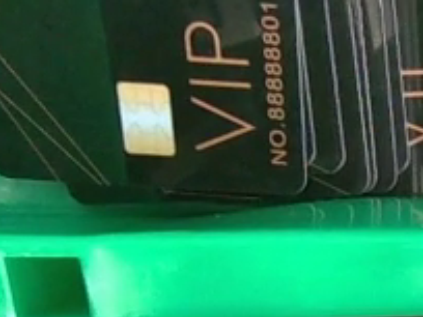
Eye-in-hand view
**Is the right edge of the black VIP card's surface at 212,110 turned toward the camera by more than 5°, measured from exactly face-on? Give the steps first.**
Normal (right, down, forward): (-0.33, -0.05, -0.94)
Result: Yes

